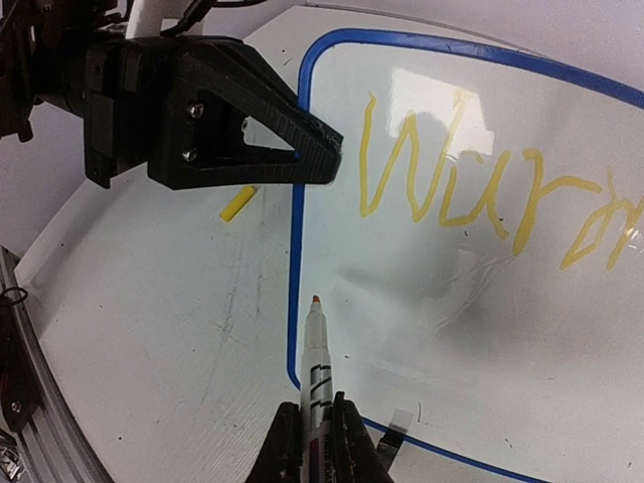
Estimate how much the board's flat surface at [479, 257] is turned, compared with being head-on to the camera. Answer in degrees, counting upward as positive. -25
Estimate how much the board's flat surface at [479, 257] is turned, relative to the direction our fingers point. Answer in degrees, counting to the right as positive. -31
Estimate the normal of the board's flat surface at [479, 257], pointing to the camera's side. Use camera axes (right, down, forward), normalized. (-0.49, 0.38, -0.78)
